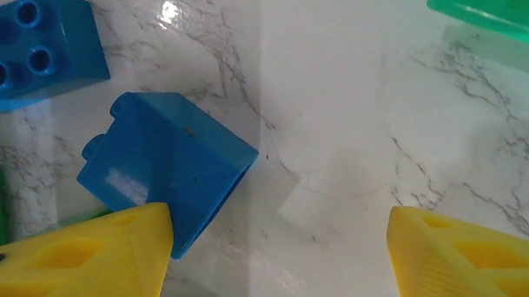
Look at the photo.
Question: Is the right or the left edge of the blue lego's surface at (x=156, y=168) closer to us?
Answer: right

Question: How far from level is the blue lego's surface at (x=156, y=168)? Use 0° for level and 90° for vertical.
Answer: 1°

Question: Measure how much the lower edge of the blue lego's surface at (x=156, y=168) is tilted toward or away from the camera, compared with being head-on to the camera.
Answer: away by 12°

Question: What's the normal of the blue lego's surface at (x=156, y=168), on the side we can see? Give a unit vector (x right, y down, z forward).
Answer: (-0.14, 0.15, -0.98)

